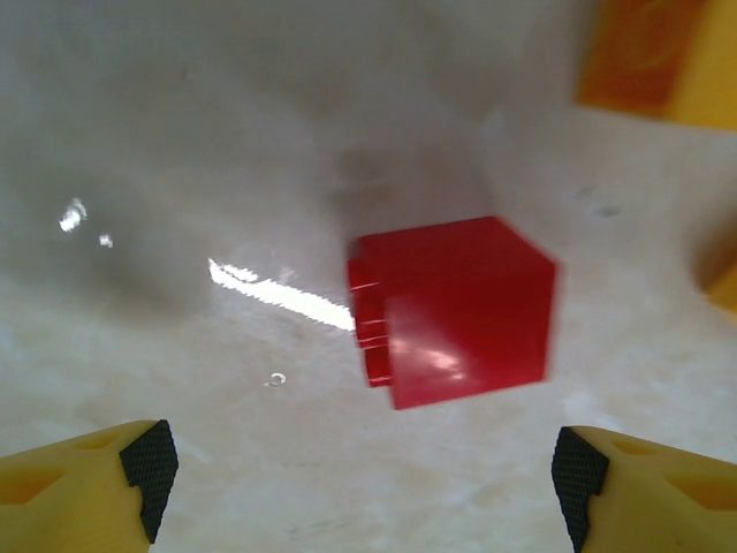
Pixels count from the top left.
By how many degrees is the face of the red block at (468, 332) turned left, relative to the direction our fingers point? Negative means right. -10
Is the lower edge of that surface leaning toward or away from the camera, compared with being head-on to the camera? away from the camera
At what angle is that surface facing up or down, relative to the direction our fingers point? 0°
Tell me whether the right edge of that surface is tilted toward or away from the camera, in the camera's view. away from the camera
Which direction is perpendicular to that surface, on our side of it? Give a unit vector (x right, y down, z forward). (0.18, 0.43, -0.89)
